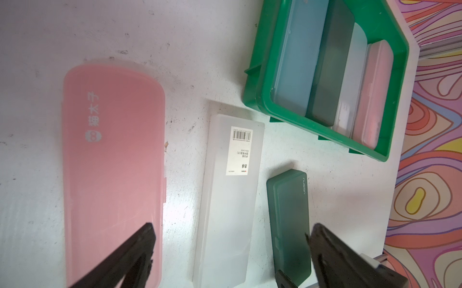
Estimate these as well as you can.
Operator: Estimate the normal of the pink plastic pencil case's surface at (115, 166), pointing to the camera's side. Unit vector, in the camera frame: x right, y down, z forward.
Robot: [0.54, 0.16, -0.83]
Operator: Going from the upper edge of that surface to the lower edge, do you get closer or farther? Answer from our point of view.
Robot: Farther.
